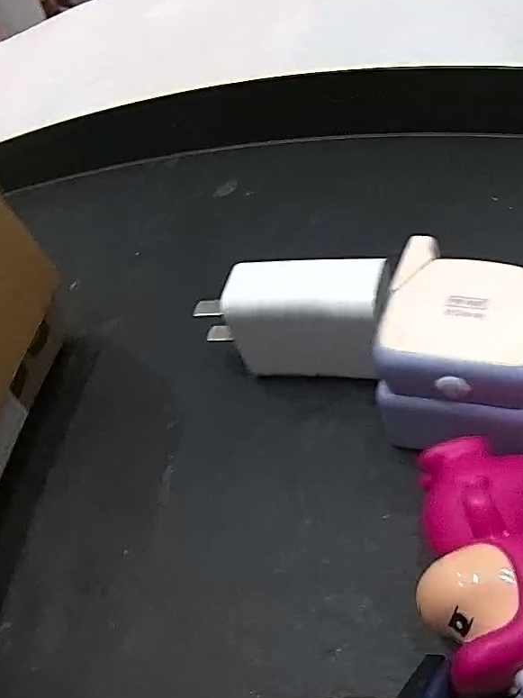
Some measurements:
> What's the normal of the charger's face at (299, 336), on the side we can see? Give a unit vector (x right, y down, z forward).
(-0.30, 0.74, -0.60)
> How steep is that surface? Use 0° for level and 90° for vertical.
84°.
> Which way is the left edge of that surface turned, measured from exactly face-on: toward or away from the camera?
Away from the camera.
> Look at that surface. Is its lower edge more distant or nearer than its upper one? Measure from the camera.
More distant.
